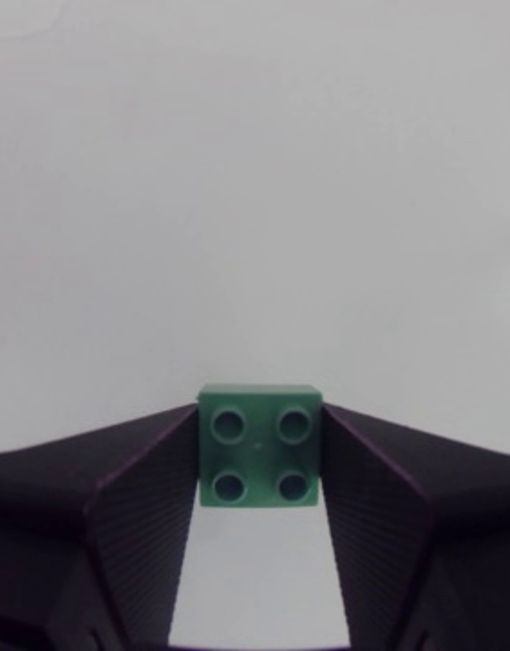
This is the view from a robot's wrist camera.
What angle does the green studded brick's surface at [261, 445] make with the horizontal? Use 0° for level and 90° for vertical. 10 degrees
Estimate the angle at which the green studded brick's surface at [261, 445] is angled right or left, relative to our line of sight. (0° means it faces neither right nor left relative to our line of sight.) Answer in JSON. {"direction": "right", "degrees": 2}
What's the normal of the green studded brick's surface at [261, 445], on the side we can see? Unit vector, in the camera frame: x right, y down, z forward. x=0.02, y=0.01, z=-1.00
